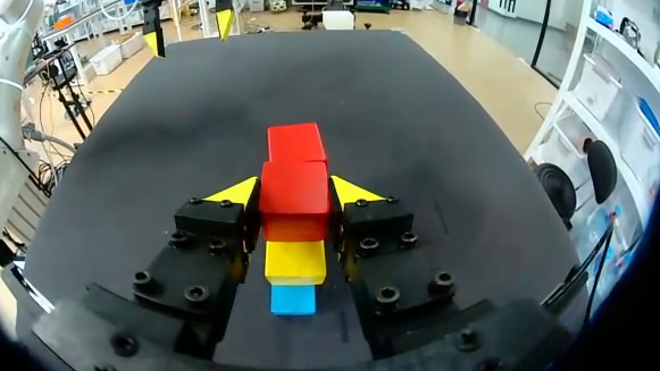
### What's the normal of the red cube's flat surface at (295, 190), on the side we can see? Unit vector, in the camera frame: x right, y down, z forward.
[0.06, -0.54, -0.84]

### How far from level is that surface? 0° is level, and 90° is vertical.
2 degrees

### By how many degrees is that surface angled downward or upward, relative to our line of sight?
32 degrees upward

